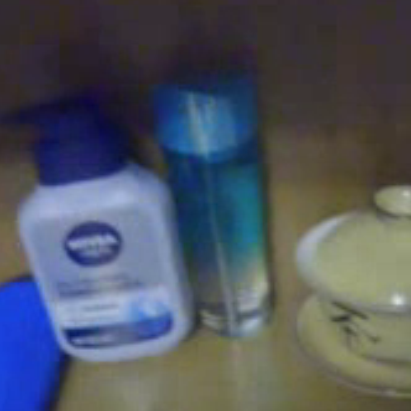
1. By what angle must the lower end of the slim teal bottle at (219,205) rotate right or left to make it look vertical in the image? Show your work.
Ends: lower (238,336); upper (202,76)
Result: turn it 8 degrees left
